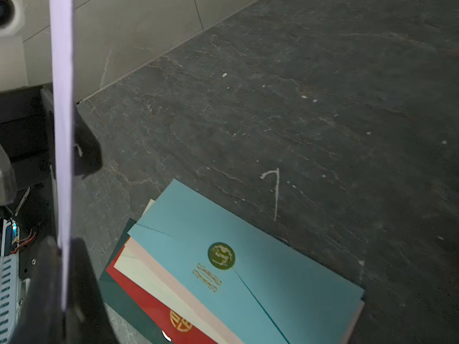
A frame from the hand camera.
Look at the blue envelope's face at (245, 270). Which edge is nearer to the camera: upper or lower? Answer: Lower
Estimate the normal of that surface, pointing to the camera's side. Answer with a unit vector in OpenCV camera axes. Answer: (-0.16, -0.52, -0.84)
